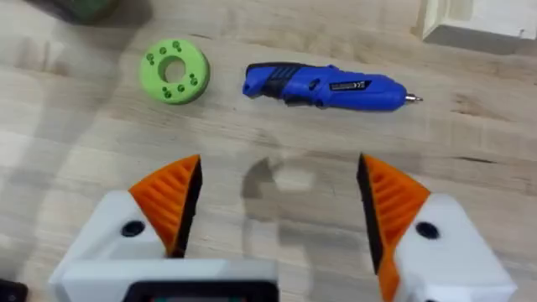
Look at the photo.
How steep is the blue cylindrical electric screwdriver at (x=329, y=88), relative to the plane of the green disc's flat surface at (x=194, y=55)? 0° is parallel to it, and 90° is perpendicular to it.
3°

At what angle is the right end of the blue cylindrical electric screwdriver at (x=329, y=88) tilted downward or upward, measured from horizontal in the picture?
8° downward

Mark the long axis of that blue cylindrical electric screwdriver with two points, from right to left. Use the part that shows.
(x=422, y=100) and (x=244, y=76)

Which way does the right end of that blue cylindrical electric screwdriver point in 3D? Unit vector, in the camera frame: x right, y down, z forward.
x=0.98, y=0.16, z=-0.10

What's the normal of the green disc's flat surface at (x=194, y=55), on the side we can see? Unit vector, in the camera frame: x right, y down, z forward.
x=-0.05, y=-0.07, z=-1.00

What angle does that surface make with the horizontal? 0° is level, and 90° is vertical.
0°

